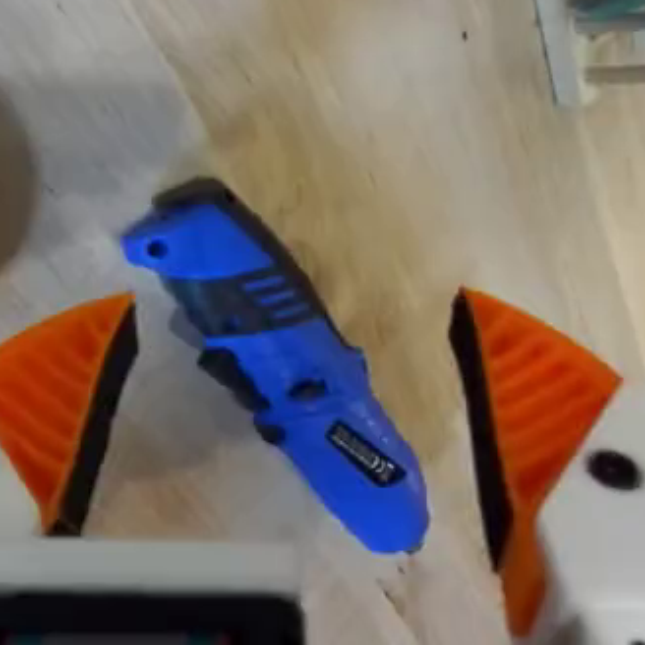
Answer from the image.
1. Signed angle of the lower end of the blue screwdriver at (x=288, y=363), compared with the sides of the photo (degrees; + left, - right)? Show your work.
Ends: lower (x=419, y=549); upper (x=166, y=190)
Result: -35
